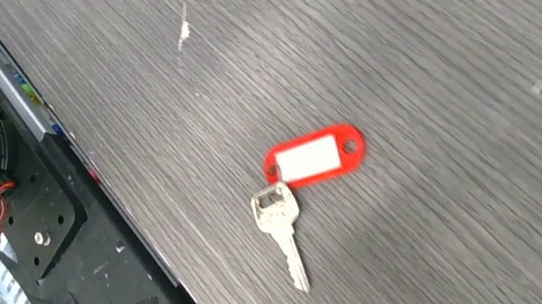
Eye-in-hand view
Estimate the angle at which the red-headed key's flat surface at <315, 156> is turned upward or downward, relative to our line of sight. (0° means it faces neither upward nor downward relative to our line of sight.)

6 degrees upward

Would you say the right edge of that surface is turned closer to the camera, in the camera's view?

Yes

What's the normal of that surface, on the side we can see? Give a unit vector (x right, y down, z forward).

(-0.45, -0.10, -0.89)

